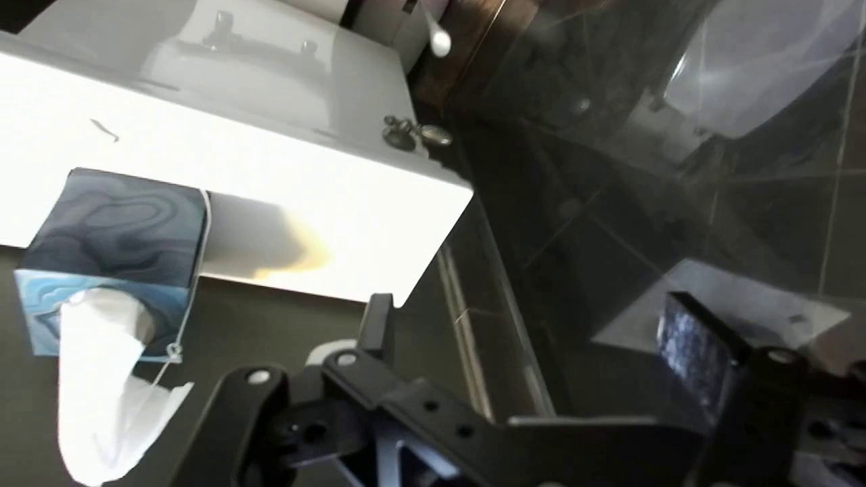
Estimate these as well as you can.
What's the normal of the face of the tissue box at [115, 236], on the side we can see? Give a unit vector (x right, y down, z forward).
[0.41, -0.71, -0.58]
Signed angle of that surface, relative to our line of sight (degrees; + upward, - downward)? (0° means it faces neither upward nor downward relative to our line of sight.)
46
